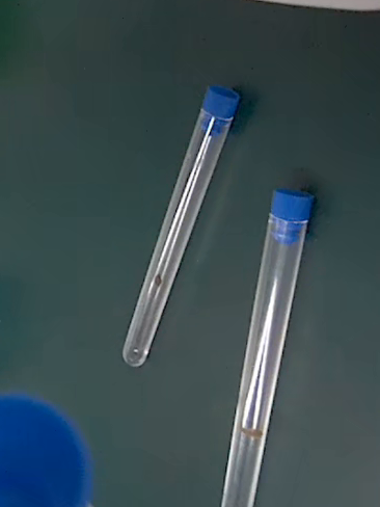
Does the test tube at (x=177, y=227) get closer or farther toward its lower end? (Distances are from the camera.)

farther

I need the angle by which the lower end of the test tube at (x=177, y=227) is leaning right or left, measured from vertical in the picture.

19° left

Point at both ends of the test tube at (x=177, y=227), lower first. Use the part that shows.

(x=129, y=365) and (x=226, y=87)

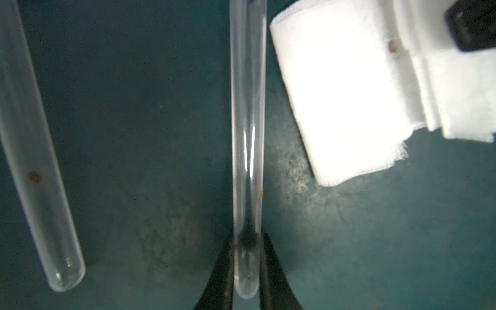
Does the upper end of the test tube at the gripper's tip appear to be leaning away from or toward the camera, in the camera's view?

toward

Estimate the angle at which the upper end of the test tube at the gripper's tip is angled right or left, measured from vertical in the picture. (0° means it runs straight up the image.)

1° right

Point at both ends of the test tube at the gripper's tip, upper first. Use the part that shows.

(x=250, y=0) and (x=245, y=299)

